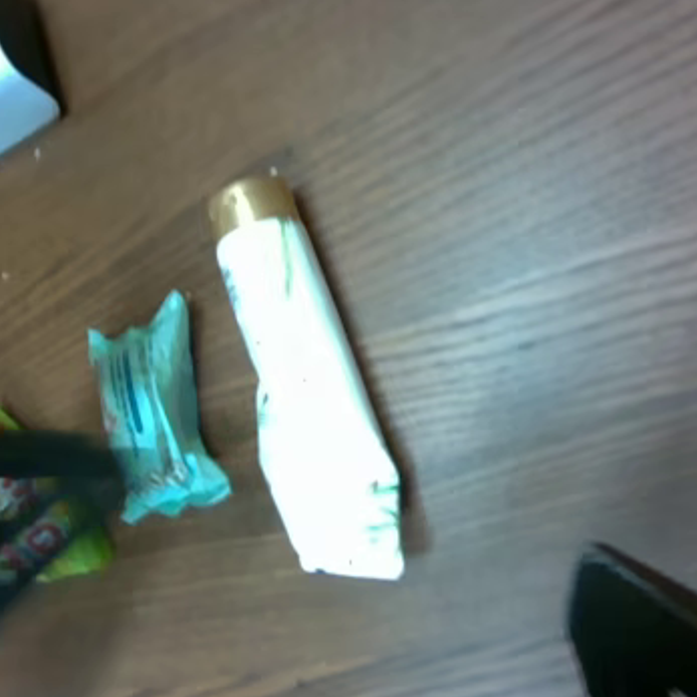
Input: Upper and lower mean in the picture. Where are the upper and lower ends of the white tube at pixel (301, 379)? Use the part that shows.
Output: (248, 178) and (356, 588)
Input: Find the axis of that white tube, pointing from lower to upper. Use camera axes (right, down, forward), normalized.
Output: [-0.26, -0.97, 0.03]
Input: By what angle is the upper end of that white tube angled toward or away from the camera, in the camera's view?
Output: 0°.
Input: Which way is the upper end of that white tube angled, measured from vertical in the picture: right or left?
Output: Left.
